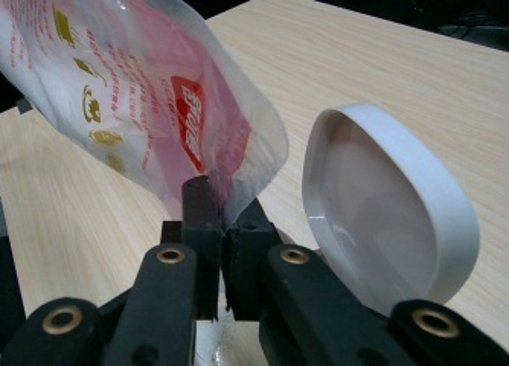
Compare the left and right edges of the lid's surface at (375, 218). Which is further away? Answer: The left edge
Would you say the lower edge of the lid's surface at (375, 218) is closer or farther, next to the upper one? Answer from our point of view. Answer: Farther
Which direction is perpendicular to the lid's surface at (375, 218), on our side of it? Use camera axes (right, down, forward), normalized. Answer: x=-0.95, y=0.18, z=-0.25
